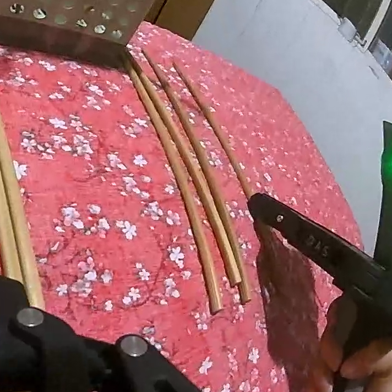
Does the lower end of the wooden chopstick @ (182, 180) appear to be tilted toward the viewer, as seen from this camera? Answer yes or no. Yes.
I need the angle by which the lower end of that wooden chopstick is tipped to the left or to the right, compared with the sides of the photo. 19 degrees right.
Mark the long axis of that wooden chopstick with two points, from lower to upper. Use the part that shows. (216, 312) and (126, 55)
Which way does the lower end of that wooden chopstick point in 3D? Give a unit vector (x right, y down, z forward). (0.32, 0.83, -0.46)
